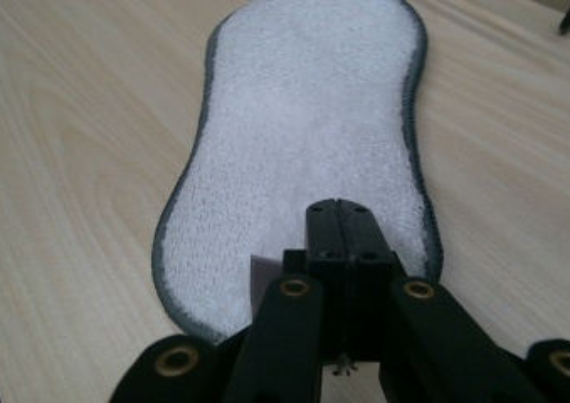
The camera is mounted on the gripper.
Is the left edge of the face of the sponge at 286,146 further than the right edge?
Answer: Yes
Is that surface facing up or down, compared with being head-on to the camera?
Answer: Up
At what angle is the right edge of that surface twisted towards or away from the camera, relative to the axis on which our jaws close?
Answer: Towards by 9°
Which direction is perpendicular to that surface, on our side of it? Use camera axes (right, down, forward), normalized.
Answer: (-0.18, -0.43, -0.89)
